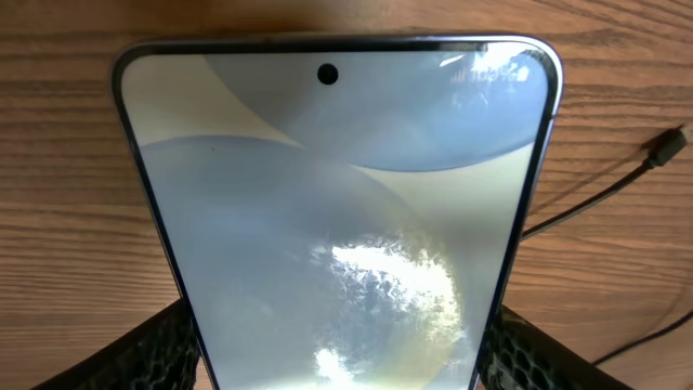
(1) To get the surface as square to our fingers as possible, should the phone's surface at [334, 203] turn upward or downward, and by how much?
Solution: Turn it up by 4°.
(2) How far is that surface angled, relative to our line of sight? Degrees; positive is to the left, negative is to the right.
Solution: 6
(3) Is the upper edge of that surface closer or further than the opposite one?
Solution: Closer.
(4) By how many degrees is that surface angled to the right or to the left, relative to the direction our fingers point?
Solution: Left by 3°.
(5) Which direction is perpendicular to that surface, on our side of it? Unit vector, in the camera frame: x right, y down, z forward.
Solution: (-0.06, 0.50, -0.87)
